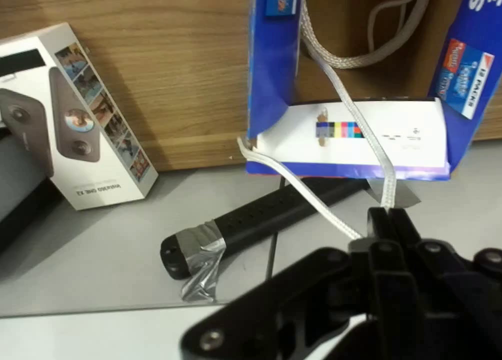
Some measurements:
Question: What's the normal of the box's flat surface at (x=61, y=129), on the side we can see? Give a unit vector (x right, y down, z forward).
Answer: [-0.15, 0.59, -0.79]

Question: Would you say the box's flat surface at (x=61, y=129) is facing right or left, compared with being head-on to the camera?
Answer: left

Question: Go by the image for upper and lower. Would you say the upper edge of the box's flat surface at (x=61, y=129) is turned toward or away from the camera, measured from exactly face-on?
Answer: toward

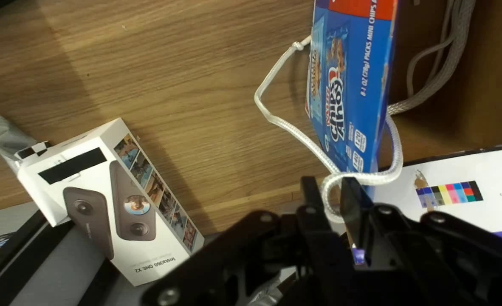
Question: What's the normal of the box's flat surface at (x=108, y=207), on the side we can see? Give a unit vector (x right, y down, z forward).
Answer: [-0.06, 0.46, -0.88]

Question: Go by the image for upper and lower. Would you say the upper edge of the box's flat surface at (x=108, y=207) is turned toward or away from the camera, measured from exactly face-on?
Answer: toward

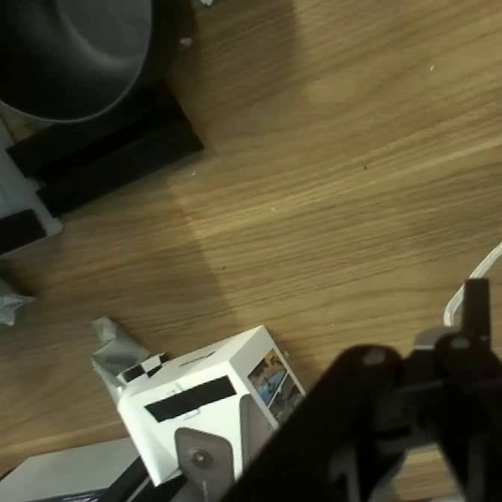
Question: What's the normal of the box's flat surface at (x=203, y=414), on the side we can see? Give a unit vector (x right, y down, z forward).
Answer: [-0.48, 0.37, -0.80]

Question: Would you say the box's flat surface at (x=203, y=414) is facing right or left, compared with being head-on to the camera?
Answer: left

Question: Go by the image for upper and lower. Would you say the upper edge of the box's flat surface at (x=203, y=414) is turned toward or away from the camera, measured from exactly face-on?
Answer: toward

